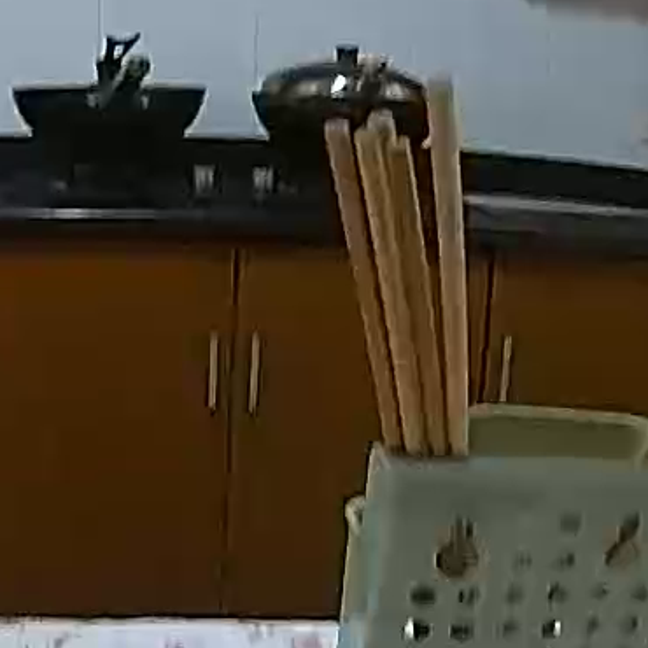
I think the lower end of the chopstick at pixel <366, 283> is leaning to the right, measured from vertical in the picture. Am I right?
Yes.
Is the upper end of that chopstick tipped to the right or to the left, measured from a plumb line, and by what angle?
To the left by 13 degrees.
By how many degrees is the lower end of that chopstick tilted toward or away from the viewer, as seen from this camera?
Away from the viewer by 35 degrees.
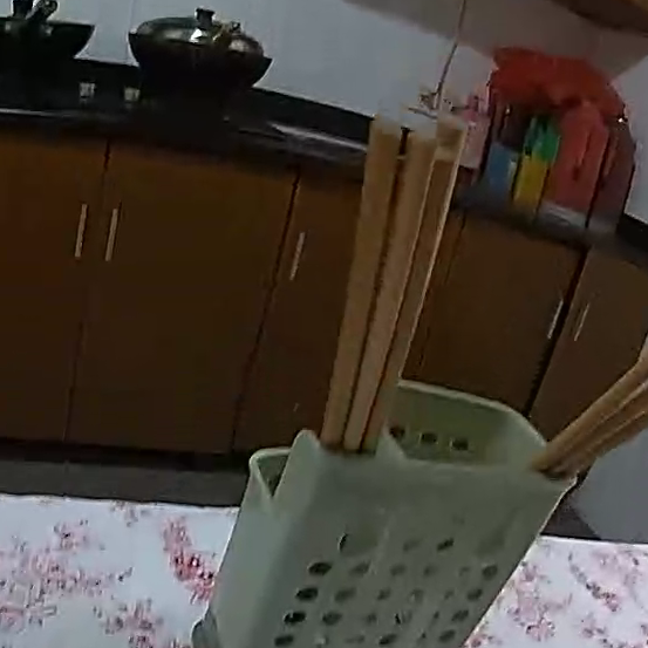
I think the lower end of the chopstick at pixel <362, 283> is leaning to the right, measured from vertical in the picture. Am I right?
No.
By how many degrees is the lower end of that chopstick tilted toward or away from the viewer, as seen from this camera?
Away from the viewer by 43 degrees.
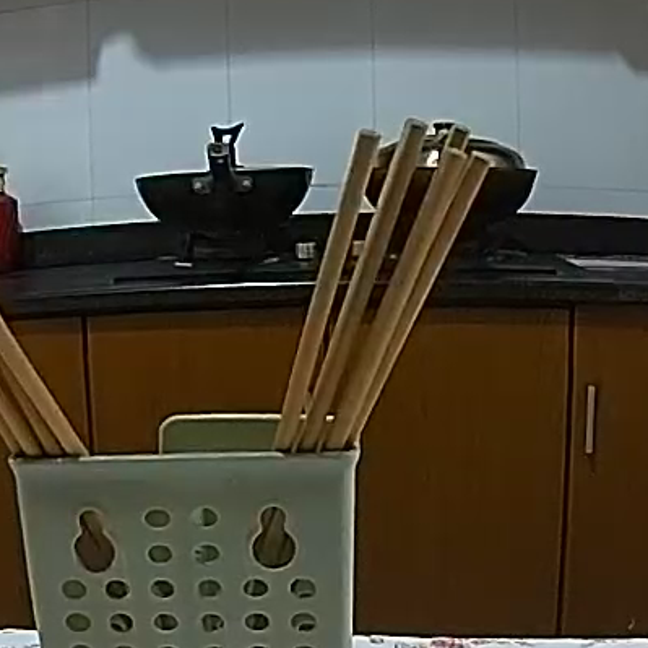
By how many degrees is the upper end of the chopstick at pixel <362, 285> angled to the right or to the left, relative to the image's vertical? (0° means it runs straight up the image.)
To the right by 19 degrees.
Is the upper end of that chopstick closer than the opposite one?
Yes.
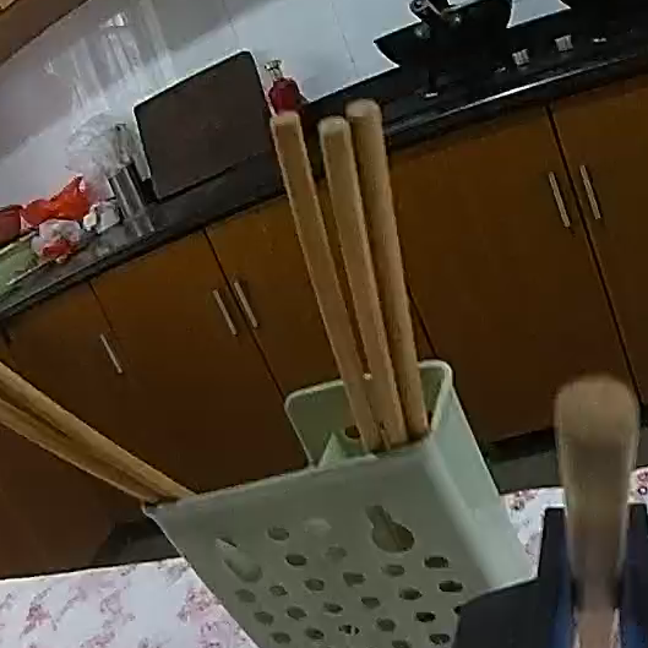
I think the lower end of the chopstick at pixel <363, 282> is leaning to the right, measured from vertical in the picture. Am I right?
Yes.
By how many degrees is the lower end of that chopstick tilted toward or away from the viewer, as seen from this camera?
Away from the viewer by 43 degrees.
